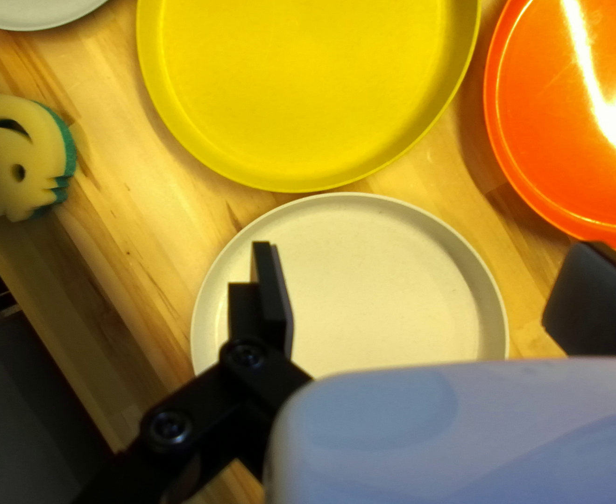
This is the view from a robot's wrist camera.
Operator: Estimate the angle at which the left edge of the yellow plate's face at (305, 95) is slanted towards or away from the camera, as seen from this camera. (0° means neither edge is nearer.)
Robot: 0 deg
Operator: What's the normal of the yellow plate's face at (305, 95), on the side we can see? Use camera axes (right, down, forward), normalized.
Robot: [0.01, 0.14, -0.99]
